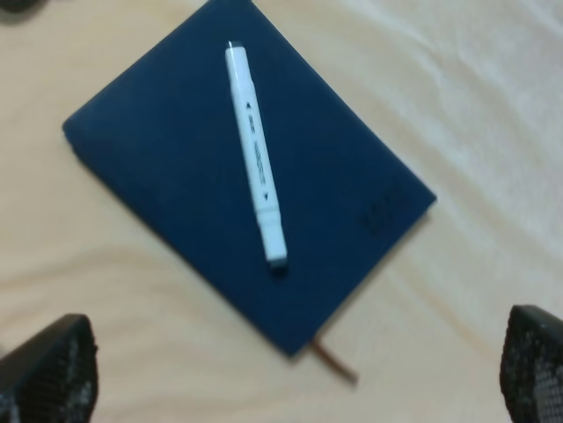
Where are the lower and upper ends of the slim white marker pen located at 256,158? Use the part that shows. 278,268 and 232,41
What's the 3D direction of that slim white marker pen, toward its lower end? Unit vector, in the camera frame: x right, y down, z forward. x=0.20, y=0.98, z=-0.09
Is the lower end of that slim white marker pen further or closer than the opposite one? closer
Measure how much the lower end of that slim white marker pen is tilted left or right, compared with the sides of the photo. right by 12°
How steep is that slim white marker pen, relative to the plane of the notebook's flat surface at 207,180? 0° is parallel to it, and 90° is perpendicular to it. 1°
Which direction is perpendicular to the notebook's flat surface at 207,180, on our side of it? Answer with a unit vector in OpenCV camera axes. x=0.19, y=-0.11, z=-0.98
